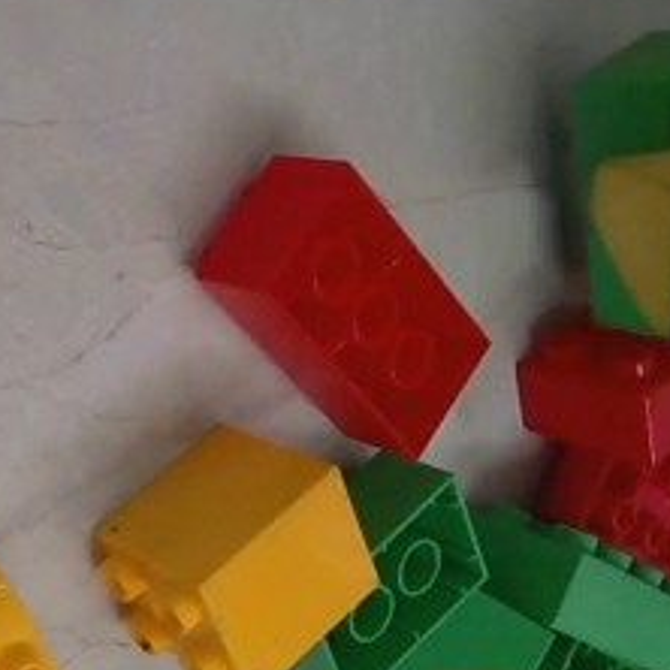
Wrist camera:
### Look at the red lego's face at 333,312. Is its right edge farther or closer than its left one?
farther

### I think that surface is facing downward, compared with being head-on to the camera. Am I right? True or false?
true

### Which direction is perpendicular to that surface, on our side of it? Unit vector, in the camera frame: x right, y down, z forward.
[0.72, 0.22, -0.66]

